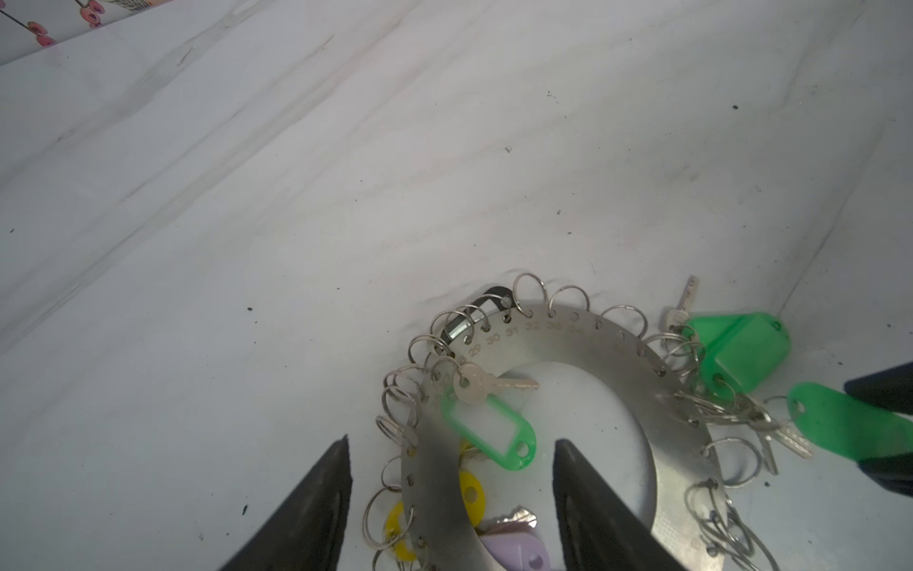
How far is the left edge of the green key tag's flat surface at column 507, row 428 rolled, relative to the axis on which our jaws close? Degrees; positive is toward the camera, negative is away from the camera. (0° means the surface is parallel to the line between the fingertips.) -6
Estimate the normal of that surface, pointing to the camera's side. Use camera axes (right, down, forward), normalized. x=-0.08, y=-0.34, z=-0.94
